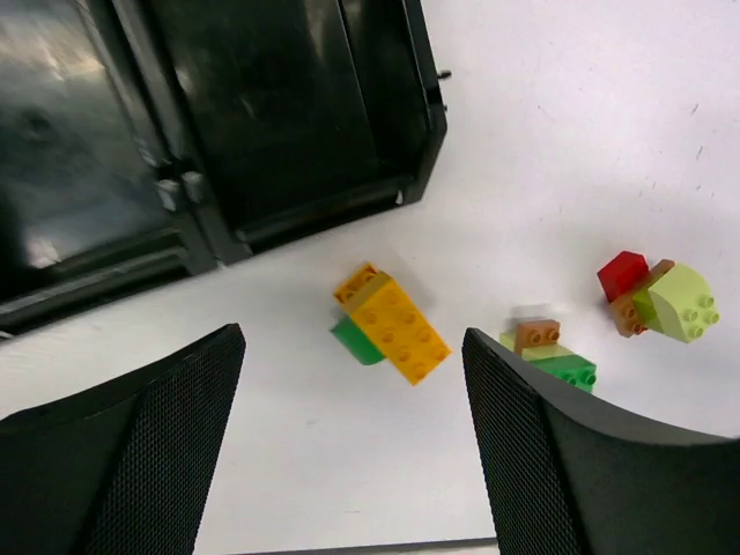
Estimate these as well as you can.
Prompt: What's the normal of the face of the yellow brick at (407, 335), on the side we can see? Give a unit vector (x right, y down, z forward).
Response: (0.33, 0.21, -0.92)

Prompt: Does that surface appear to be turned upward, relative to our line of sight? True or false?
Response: False.

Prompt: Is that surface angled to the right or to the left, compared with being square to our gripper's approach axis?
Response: Right.

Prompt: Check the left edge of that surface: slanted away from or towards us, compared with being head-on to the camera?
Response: Towards.

